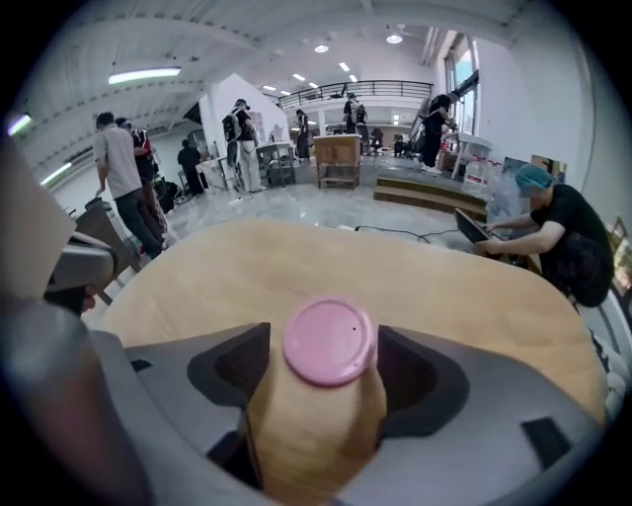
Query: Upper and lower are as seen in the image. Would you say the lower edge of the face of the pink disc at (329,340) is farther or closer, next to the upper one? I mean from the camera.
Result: closer
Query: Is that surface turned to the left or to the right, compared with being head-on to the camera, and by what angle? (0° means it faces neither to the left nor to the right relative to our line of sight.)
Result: 1° left
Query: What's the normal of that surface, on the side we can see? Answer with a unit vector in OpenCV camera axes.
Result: [-0.09, -0.74, -0.67]
